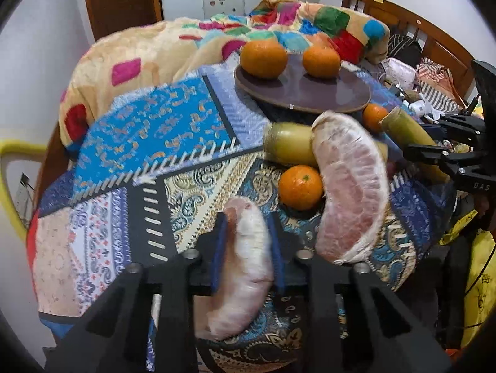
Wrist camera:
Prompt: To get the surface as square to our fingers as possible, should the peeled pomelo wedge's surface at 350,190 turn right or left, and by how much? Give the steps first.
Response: Normal (right, down, forward): [-0.47, -0.14, -0.87]
Fingers: [-0.01, -0.35, 0.94]
Result: Turn it right by 32°

